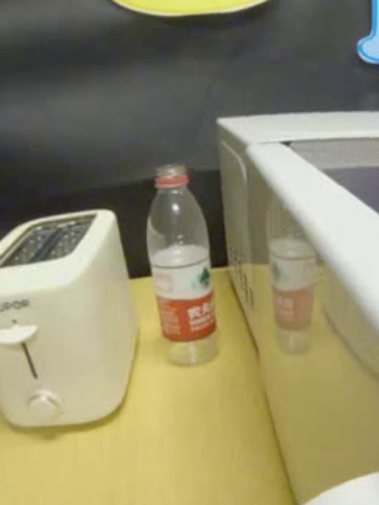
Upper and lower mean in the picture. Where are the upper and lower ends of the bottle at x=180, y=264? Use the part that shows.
x=172, y=164 and x=192, y=364

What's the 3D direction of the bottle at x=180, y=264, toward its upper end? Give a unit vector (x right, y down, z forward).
[-0.09, -0.98, -0.15]

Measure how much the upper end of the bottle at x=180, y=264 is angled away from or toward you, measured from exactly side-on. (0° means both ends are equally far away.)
Toward me by 11 deg.

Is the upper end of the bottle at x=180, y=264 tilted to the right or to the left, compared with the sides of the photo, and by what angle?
To the left by 6 deg.

